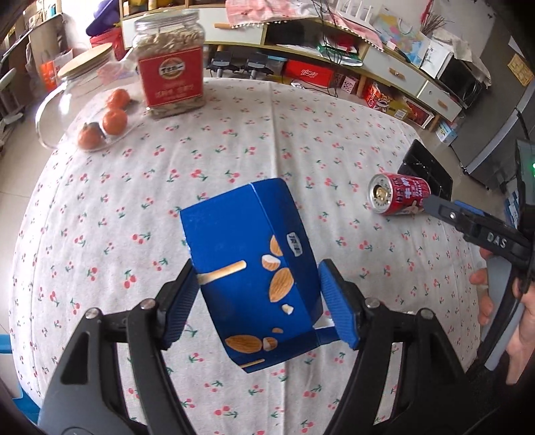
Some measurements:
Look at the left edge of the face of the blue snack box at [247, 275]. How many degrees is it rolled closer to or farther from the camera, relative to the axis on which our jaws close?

Farther by 5°.

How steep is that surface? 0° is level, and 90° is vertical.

19°.

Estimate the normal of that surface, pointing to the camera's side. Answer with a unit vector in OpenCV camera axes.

x=-0.04, y=-0.21, z=-0.98

